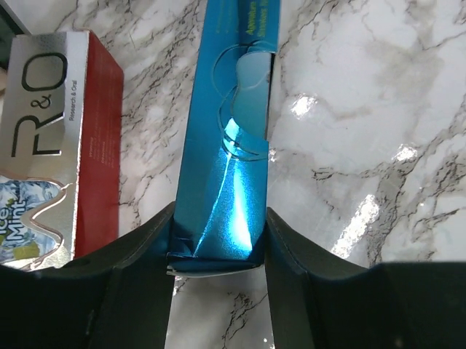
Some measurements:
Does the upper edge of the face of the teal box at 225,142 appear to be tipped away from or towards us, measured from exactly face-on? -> away
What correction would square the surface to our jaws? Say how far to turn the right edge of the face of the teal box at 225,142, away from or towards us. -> turn it 4° towards us
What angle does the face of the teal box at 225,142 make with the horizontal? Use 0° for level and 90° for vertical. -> 7°
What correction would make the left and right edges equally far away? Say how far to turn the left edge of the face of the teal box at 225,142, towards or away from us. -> turn it 2° away from us
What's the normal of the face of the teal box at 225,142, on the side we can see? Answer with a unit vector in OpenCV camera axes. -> x=0.06, y=-0.22, z=-0.97
